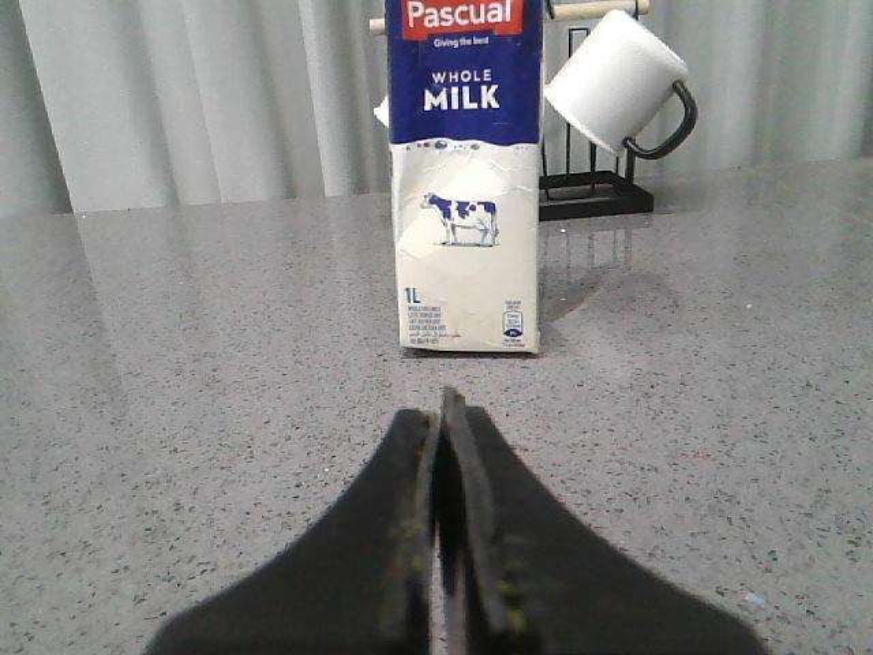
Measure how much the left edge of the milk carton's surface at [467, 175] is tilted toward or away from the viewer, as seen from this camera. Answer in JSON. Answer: {"direction": "away", "degrees": 11}
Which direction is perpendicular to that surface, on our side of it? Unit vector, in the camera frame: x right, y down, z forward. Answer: (-0.22, 0.35, -0.91)
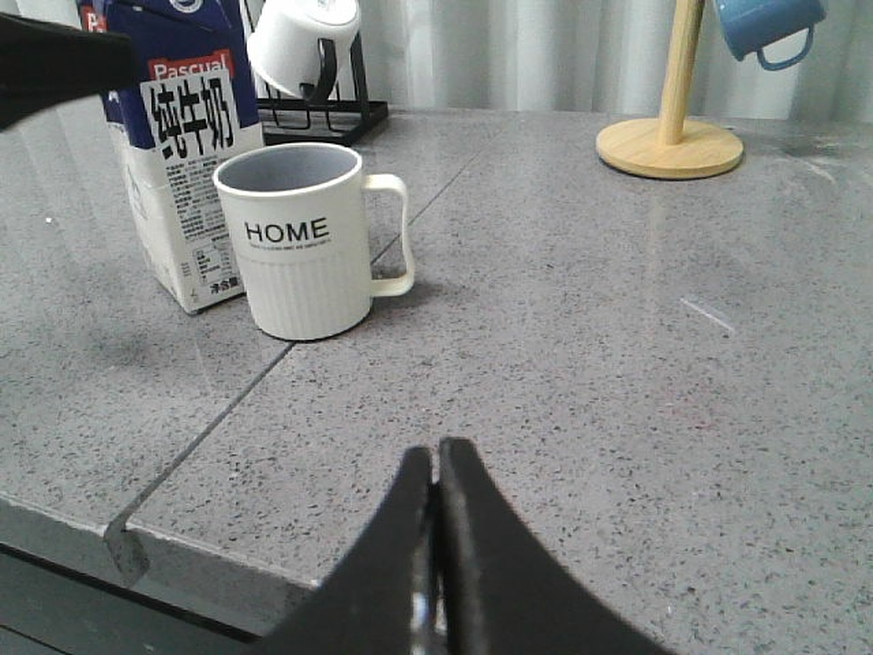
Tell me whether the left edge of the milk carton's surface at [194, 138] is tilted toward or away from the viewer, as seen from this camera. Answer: Toward.
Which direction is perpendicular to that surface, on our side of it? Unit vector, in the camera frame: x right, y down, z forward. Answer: (0.59, 0.40, -0.70)
